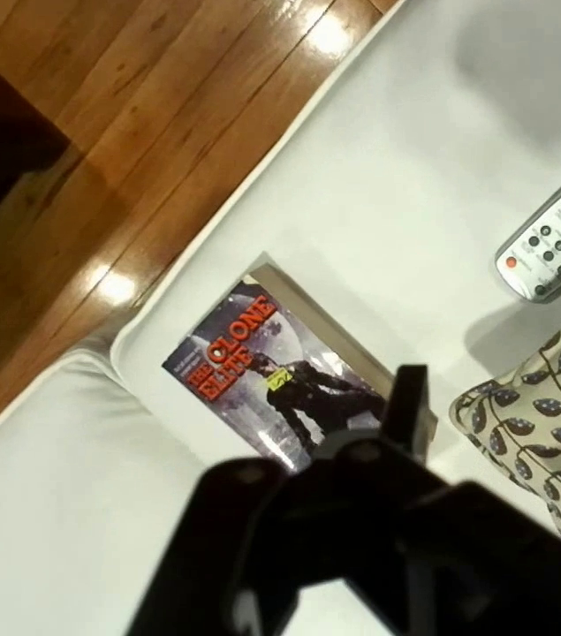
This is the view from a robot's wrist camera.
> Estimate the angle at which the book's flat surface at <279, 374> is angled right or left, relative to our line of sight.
21 degrees left.
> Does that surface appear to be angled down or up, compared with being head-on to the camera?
Down.
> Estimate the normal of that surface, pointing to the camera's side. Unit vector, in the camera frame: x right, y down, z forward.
[-0.33, 0.34, -0.88]
